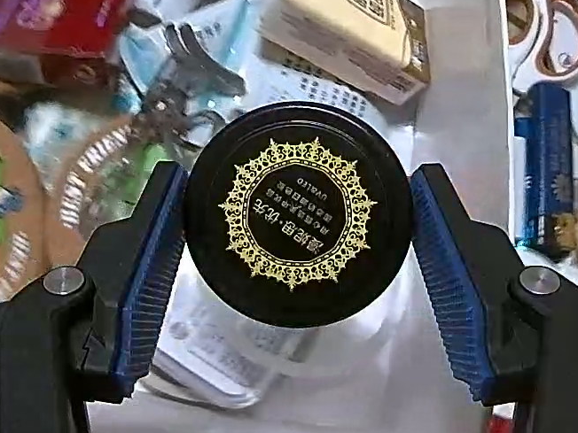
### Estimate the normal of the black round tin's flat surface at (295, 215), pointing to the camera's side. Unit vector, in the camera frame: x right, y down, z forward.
(-0.14, 0.05, -0.99)

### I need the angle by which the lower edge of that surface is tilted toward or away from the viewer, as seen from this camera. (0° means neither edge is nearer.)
away from the viewer by 3°

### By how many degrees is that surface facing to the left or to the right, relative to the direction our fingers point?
to the left by 8°

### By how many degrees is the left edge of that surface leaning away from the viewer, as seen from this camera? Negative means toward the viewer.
7

